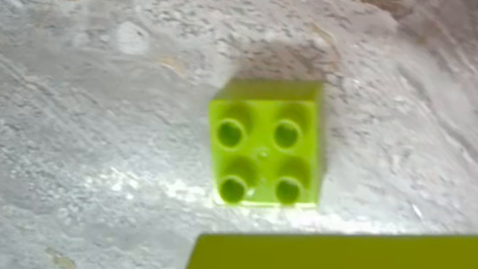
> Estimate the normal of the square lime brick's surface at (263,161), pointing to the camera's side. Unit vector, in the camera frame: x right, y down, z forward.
(-0.27, 0.32, -0.91)
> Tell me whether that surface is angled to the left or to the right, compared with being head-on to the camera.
left
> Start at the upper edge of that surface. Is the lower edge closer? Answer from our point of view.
no
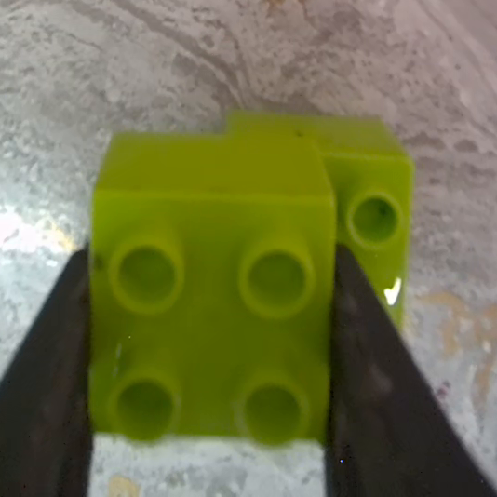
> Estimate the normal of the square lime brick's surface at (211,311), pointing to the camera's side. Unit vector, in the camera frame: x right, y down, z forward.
(0.03, 0.39, -0.92)
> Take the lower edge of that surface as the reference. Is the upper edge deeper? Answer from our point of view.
no
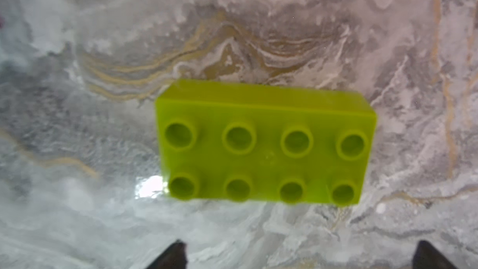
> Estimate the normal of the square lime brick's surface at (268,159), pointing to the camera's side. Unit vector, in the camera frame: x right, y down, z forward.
(-0.13, 0.44, -0.89)
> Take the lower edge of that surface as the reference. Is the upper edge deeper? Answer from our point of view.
no
